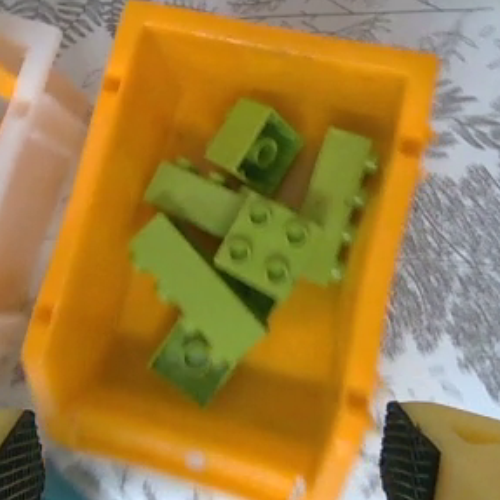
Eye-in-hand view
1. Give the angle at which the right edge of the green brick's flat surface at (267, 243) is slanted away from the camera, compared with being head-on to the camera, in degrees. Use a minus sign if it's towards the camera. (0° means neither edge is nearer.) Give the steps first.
Normal (right, down, forward): [-0.09, -0.08, -0.99]
Result: -4
